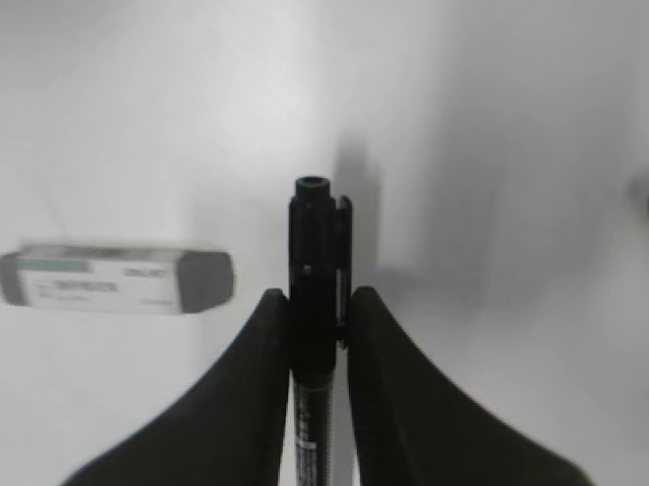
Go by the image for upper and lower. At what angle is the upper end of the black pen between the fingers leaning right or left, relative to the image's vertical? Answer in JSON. {"direction": "right", "degrees": 2}
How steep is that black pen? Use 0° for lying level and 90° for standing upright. 3 deg
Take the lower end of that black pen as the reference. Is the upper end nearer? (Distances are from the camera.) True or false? True
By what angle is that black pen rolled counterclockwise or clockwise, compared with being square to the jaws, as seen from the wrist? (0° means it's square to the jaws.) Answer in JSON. {"direction": "clockwise", "degrees": 2}
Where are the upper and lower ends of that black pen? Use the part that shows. (320, 176) and (312, 485)
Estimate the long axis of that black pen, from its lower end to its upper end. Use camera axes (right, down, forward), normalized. [0.03, -0.94, -0.35]
